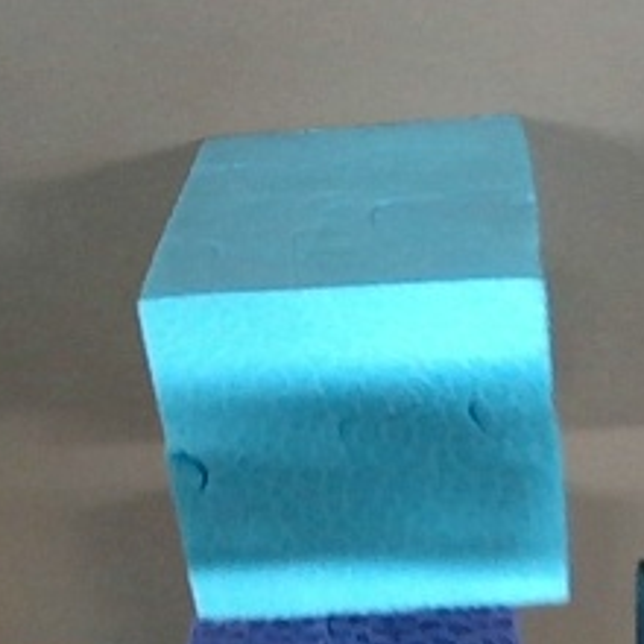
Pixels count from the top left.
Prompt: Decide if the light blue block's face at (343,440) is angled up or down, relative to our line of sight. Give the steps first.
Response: Normal (right, down, forward): [-0.07, 0.48, -0.88]
Result: down

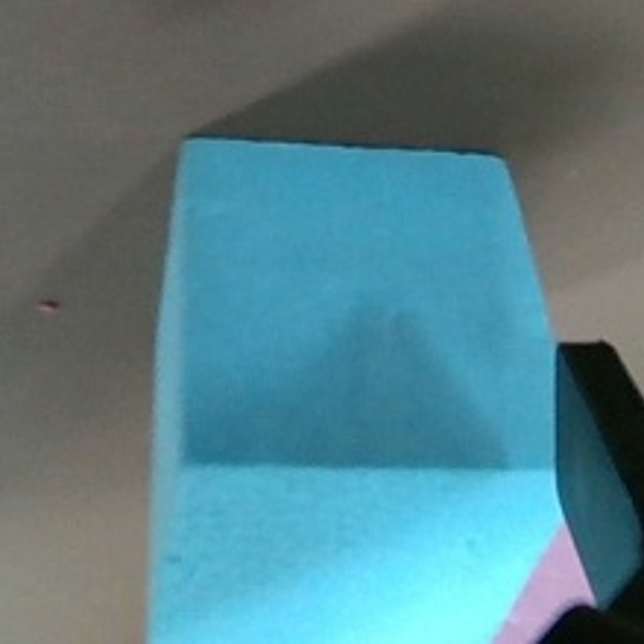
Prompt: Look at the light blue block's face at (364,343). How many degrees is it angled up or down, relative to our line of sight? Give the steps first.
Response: Normal (right, down, forward): [0.14, -0.59, -0.79]
Result: up by 36°

